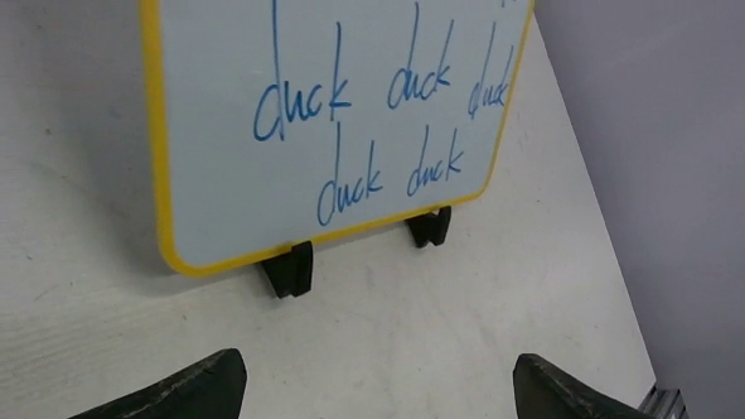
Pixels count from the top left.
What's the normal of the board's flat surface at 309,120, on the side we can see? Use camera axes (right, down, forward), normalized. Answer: [0.74, 0.30, -0.60]
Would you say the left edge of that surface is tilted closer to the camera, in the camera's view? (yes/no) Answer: Yes
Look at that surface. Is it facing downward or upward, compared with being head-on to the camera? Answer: Downward
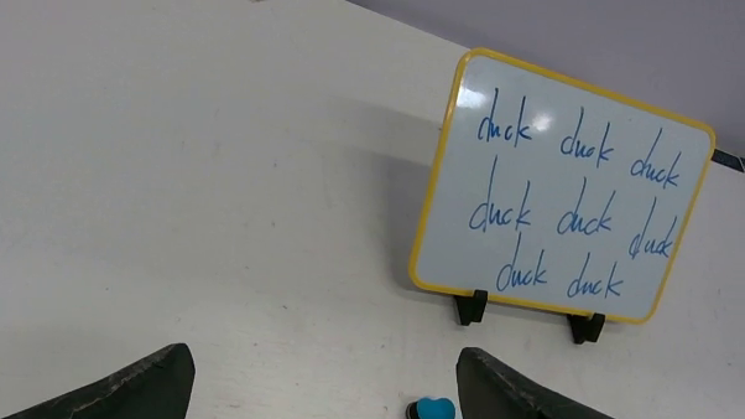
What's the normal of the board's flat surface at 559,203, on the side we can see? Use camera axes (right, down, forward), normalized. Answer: [0.31, 0.10, -0.95]
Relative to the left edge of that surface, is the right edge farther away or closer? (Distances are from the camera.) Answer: Farther away
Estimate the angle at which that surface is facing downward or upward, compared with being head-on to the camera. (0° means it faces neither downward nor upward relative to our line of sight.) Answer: 8 degrees downward
